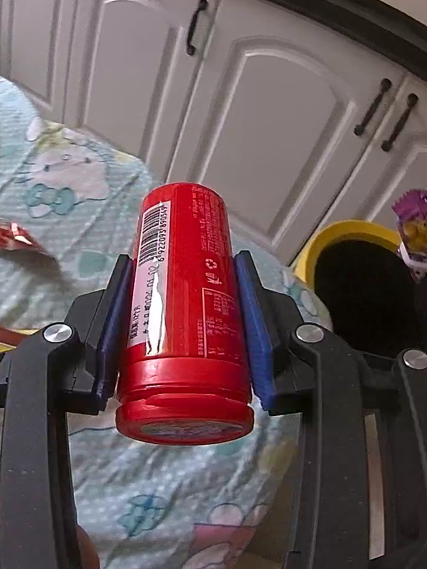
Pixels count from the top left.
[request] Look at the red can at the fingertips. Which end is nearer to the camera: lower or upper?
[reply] the lower end
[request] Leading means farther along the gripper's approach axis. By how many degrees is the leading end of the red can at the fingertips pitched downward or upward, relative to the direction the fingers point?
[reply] 21° upward
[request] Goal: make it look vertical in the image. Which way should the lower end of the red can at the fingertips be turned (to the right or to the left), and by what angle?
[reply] turn it 3° to the left
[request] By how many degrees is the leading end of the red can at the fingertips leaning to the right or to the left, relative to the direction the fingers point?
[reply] 1° to the left
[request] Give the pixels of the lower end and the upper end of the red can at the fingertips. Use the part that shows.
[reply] <191, 444> and <179, 183>
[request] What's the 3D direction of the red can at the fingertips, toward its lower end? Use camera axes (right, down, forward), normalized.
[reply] x=0.10, y=0.80, z=-0.60
